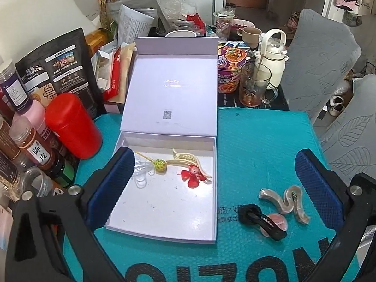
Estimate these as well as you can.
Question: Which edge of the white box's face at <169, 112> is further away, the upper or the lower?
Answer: The upper edge

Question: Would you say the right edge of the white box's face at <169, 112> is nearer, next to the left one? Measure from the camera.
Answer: Yes

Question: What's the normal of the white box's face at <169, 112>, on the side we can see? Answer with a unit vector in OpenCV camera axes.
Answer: (-0.09, -0.22, -0.97)

